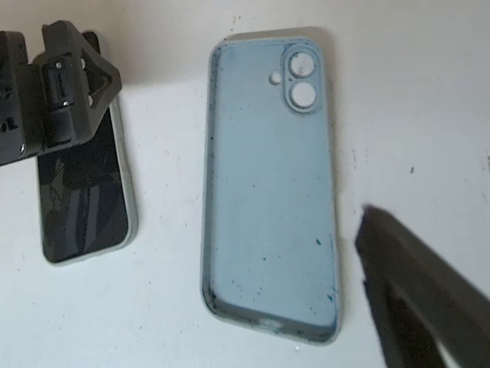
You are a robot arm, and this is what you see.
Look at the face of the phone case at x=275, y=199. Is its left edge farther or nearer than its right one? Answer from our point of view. farther
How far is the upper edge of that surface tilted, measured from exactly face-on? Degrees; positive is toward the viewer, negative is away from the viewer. -1
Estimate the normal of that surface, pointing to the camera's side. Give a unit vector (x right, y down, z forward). (-0.26, -0.04, -0.96)
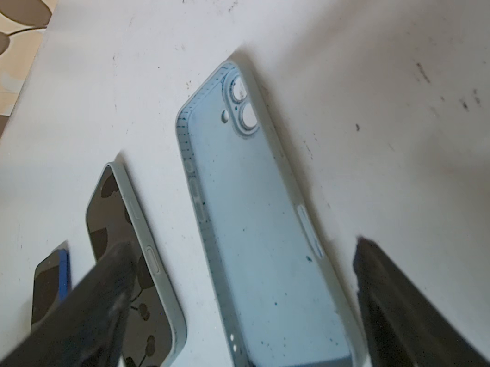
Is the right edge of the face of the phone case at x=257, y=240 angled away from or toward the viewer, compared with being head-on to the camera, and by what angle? toward by 42 degrees
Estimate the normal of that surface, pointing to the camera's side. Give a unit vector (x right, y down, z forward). (-0.69, 0.08, -0.72)
